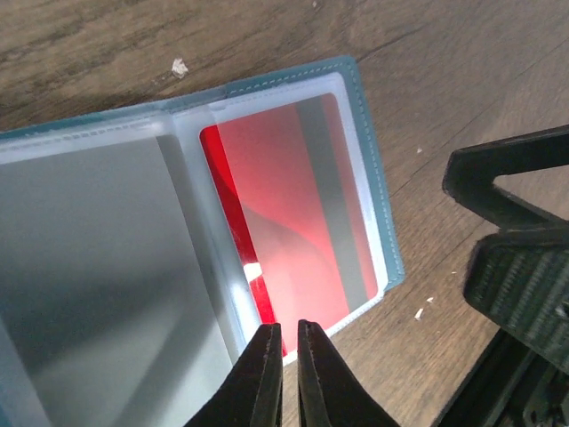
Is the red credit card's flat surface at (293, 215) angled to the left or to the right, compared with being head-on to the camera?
to the right

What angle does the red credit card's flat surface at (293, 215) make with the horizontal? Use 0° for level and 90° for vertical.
1°

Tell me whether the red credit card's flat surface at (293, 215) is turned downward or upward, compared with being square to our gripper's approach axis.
upward

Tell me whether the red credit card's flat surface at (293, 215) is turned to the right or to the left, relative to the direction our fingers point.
to the right

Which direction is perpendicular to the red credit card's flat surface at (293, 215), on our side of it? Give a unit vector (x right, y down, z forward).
(0.52, 0.09, -0.85)

